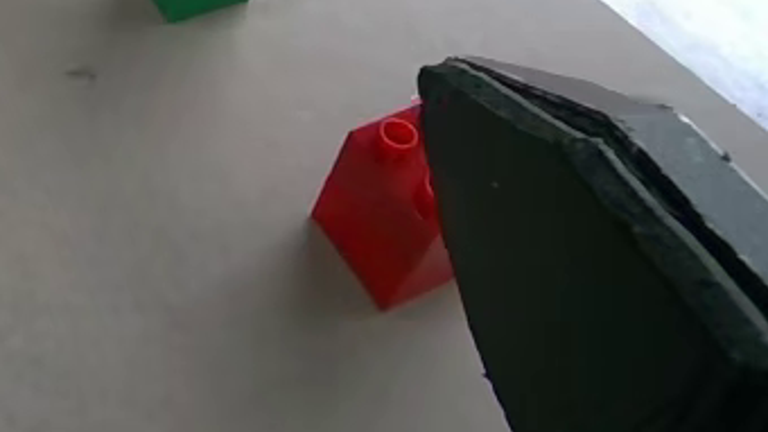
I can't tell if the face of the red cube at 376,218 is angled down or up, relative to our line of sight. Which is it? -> down
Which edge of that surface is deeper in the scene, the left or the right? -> the left edge
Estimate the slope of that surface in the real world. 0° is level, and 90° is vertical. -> 85 degrees
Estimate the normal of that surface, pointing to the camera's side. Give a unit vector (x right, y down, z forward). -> (-0.71, 0.37, -0.60)
